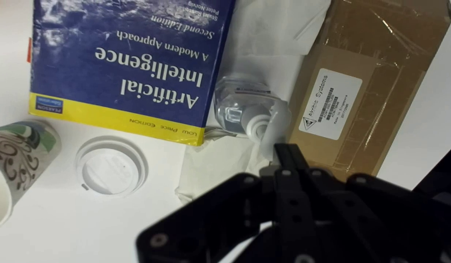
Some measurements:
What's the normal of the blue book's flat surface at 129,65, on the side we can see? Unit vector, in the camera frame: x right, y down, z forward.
(0.12, 0.35, -0.93)

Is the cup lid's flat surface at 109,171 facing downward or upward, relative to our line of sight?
Downward

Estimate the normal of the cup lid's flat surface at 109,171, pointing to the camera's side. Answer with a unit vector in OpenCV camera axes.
(0.09, 0.36, -0.93)

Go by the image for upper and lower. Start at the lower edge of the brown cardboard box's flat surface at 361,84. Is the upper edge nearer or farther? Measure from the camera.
Nearer

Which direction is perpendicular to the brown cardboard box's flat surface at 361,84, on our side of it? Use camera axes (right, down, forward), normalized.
(-0.05, 0.35, -0.93)

